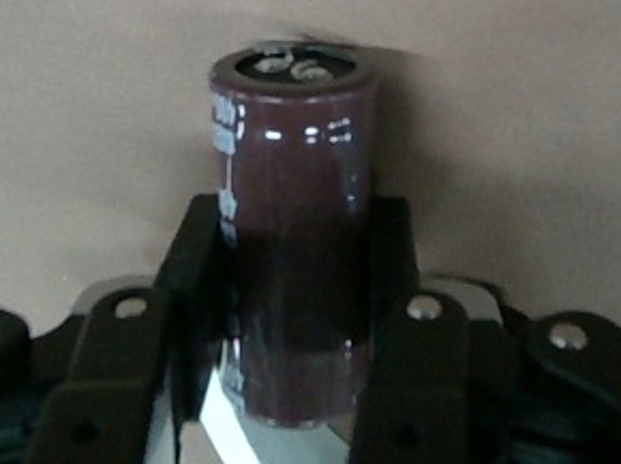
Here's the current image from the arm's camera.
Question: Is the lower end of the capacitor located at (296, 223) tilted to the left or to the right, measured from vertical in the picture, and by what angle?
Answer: 1° left

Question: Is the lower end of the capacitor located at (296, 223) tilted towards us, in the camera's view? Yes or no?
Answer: no

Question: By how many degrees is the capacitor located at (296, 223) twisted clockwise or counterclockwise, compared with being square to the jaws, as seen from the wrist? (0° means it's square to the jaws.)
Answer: 2° CW

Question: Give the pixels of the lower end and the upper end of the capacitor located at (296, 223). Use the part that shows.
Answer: (294, 429) and (298, 41)

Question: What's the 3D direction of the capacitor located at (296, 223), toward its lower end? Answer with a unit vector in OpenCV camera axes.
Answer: [-0.01, 0.88, 0.47]

